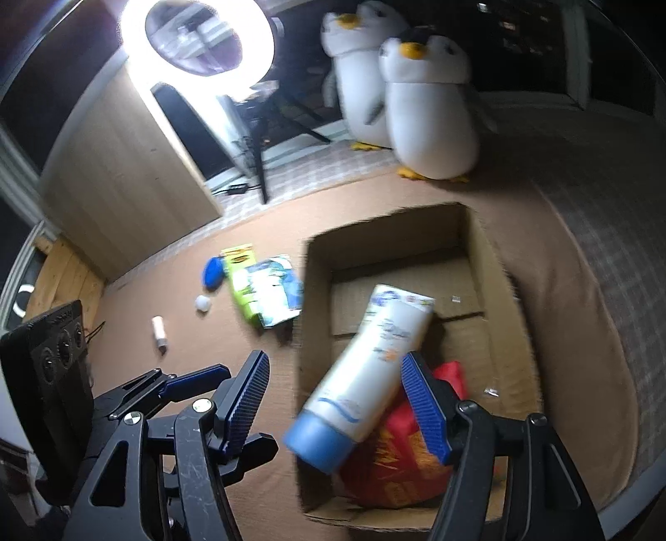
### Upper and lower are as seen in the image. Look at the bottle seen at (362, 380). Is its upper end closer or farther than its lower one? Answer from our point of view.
farther

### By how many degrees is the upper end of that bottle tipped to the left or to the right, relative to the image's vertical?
33° to the right

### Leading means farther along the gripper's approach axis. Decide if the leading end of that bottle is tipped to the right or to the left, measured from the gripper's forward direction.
to the right

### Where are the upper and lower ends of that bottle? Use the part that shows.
(413, 294) and (306, 461)

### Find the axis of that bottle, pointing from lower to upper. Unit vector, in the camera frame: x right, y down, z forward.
x=0.55, y=-0.65, z=0.52

